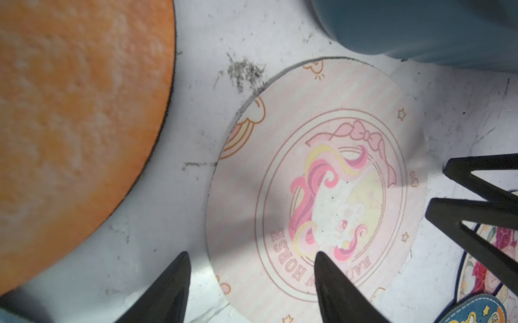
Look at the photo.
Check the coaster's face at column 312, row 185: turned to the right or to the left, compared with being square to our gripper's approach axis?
Right.
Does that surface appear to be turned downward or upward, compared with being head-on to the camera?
Down.
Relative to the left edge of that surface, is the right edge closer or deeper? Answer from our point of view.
Deeper.
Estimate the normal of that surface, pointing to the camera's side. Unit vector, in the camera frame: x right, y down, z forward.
x=0.34, y=0.14, z=-0.93
